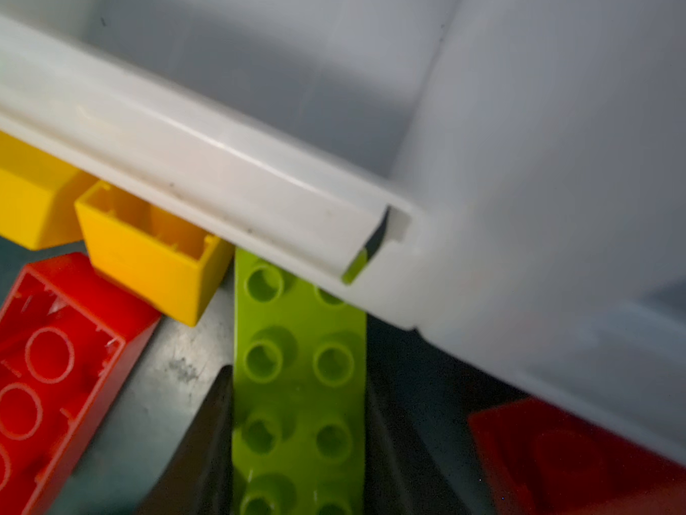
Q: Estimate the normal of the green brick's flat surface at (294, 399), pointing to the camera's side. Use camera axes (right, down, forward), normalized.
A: [0.18, 0.07, -0.98]
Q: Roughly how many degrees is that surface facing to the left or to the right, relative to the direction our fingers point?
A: 0°.
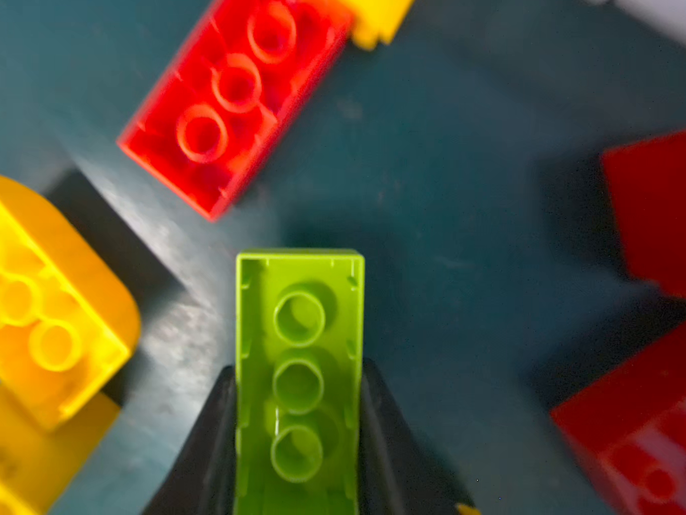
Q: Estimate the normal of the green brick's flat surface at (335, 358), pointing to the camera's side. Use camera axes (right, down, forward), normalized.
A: [0.09, 0.10, -0.99]
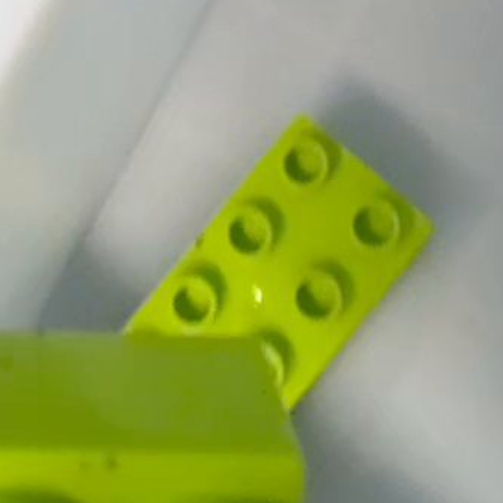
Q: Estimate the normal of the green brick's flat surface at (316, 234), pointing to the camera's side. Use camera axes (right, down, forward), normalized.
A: [0.00, -0.02, -1.00]
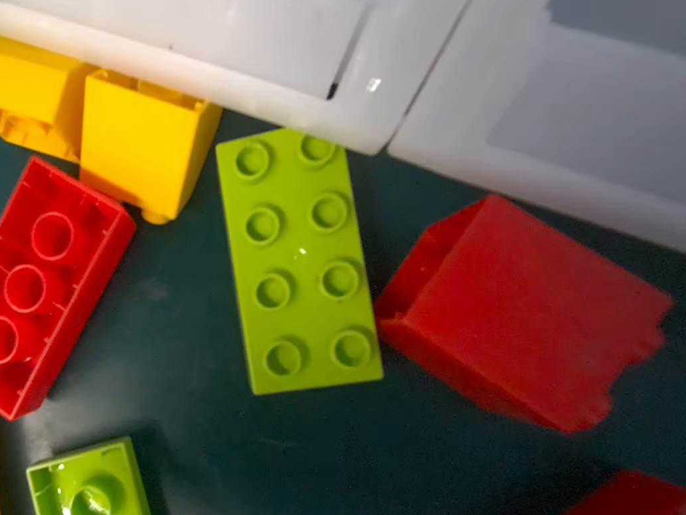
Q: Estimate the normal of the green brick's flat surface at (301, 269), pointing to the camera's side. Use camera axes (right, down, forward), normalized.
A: [0.25, -0.15, -0.96]
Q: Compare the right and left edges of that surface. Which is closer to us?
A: Left.
